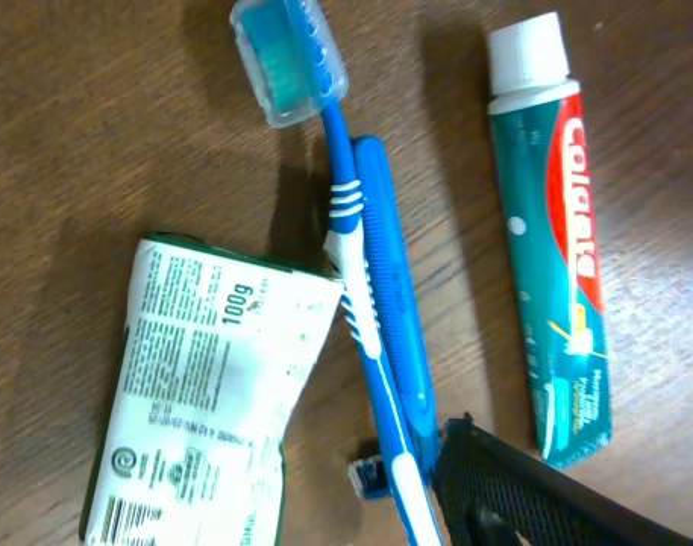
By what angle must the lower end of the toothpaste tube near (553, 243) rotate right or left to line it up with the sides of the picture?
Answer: turn it left by 7°
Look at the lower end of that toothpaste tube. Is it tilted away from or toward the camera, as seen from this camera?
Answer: away
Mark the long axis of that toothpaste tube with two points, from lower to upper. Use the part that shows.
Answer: (580, 469) and (526, 21)
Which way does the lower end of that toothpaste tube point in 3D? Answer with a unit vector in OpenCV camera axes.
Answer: x=0.21, y=0.93, z=0.30
